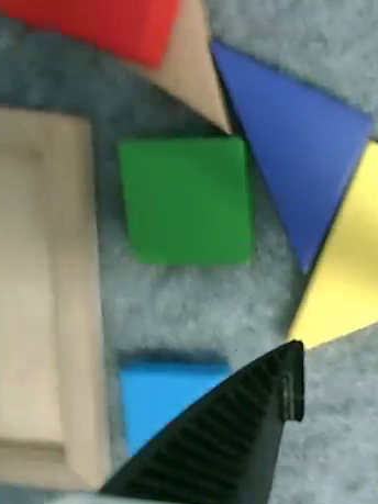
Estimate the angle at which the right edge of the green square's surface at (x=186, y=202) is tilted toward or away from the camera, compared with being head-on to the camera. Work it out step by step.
Normal (right, down, forward): x=-0.30, y=0.22, z=-0.93
Result: toward the camera by 18 degrees
